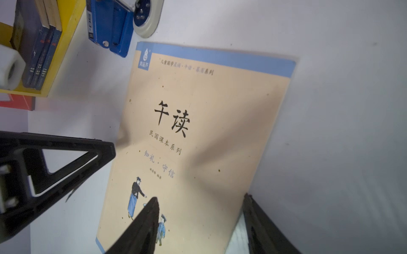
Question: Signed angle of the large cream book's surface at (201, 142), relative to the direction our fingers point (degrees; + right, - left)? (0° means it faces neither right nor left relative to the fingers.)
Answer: -35

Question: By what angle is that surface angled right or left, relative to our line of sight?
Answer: left by 32 degrees

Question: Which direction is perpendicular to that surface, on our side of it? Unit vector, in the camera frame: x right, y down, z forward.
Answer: [-0.51, 0.02, -0.86]

